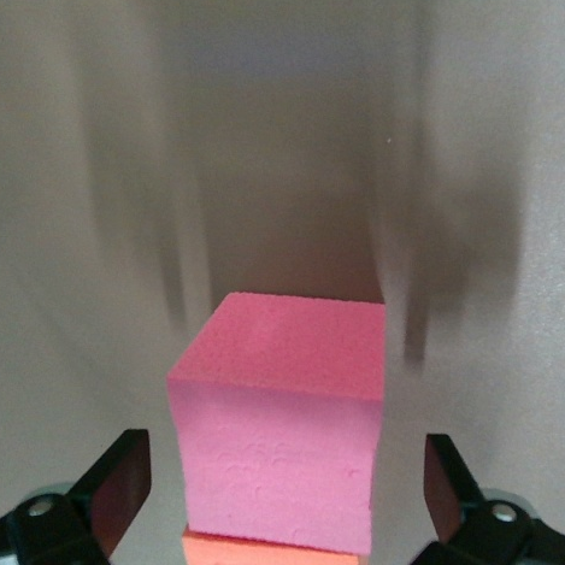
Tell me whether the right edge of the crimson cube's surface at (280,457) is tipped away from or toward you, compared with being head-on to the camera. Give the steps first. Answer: Normal (right, down, forward): [-0.22, 0.36, -0.91]
Result: toward me
